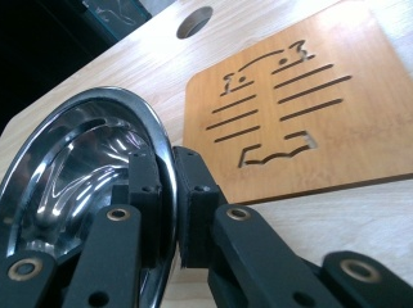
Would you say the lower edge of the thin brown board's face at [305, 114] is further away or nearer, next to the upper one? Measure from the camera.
Nearer

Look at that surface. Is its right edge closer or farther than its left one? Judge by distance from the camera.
Closer

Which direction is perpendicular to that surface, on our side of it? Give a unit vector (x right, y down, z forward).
x=-0.50, y=-0.48, z=-0.72

